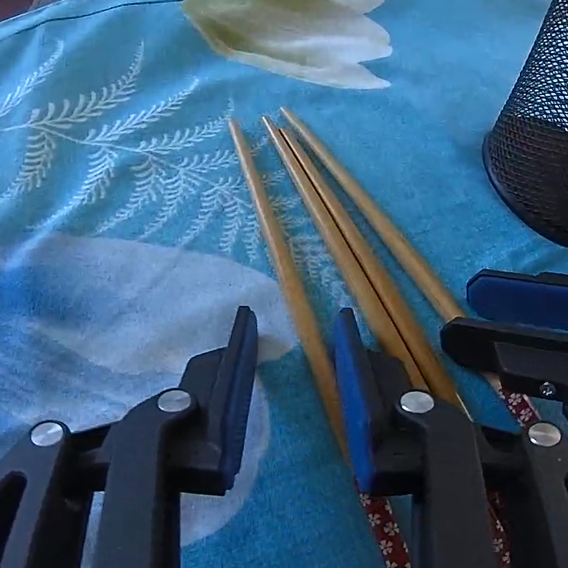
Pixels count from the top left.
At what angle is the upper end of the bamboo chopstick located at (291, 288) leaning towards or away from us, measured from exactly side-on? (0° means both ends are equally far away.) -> Away by 28 degrees.
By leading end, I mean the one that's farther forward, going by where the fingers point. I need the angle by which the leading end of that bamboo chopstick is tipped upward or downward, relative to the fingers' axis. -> Up by 41 degrees.
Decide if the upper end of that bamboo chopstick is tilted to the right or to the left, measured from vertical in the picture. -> Left.
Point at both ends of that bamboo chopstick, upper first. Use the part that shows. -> (233, 118) and (353, 456)
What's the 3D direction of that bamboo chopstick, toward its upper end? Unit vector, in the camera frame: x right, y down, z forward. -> [-0.30, -0.87, 0.40]
